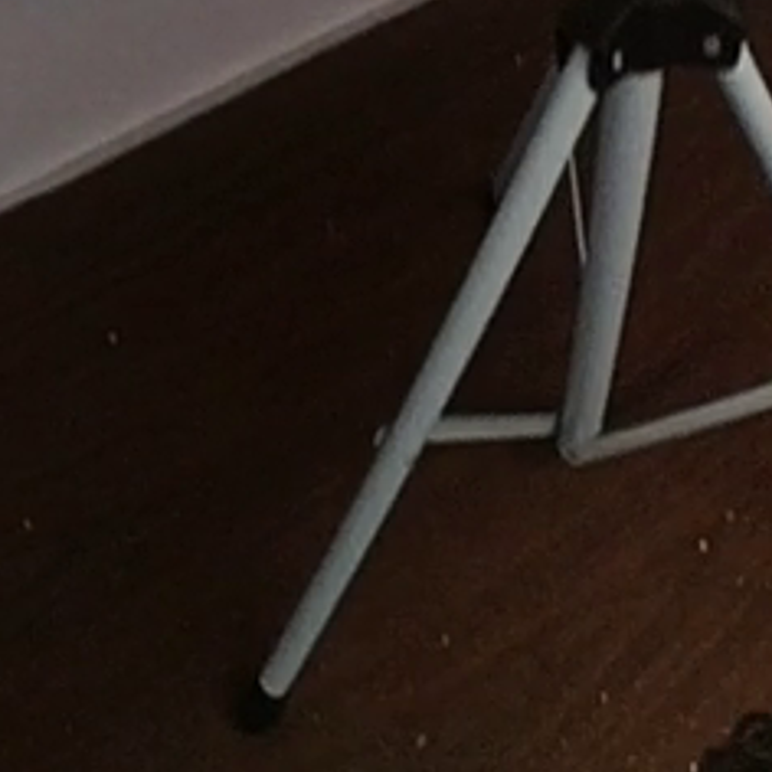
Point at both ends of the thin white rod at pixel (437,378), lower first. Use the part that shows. (267,693) and (592,56)
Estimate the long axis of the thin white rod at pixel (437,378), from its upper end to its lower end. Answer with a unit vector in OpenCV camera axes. x=-0.39, y=0.80, z=0.47
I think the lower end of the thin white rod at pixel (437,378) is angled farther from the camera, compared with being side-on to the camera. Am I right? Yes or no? Yes.
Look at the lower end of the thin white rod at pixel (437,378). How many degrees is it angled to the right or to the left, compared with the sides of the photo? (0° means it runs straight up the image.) 27° to the left.
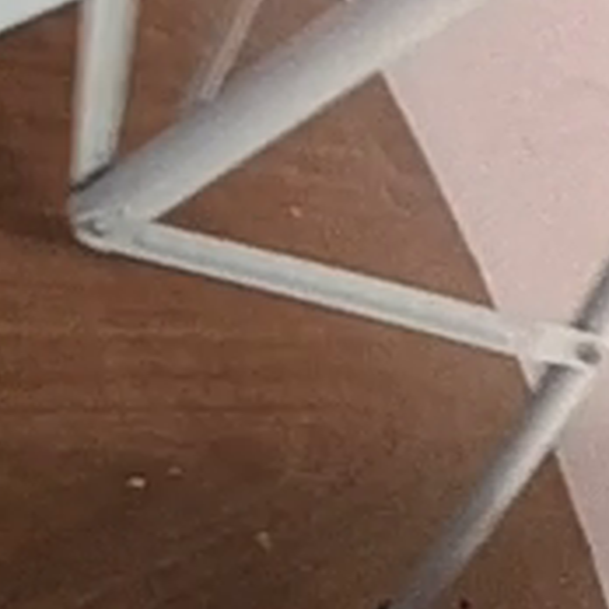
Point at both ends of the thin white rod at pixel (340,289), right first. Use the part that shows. (592,360) and (88,227)
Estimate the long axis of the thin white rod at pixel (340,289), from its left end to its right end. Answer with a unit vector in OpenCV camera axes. x=0.97, y=0.24, z=0.03
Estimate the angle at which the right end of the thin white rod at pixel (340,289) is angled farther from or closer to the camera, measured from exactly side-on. 3° farther from the camera.
